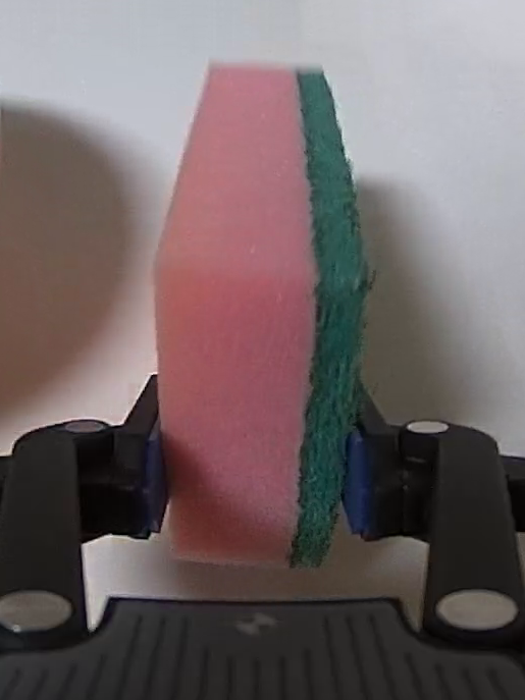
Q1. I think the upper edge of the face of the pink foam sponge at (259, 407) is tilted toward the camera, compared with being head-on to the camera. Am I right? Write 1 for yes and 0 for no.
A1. 1

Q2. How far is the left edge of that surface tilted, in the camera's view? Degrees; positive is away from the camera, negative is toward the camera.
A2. 3

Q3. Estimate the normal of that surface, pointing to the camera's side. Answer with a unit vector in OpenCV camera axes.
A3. [-0.05, 0.40, -0.91]

